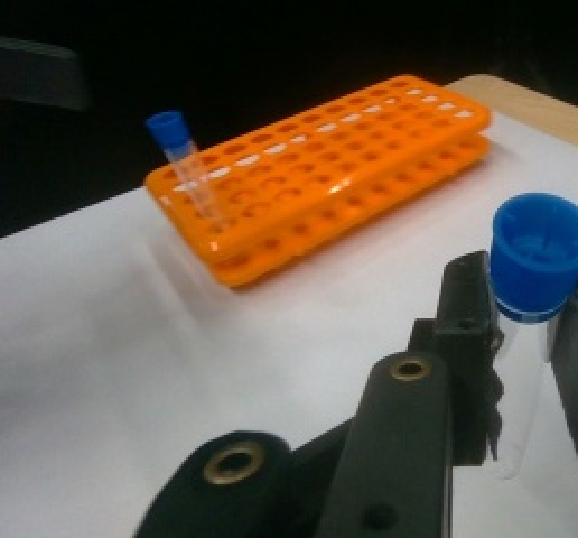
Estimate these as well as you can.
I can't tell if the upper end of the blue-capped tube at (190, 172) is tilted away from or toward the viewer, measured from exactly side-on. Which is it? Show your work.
Ends: upper (162, 112); lower (216, 227)
Axis, lower to upper (right, down, forward): (-0.23, -0.68, -0.69)
Result: toward the viewer

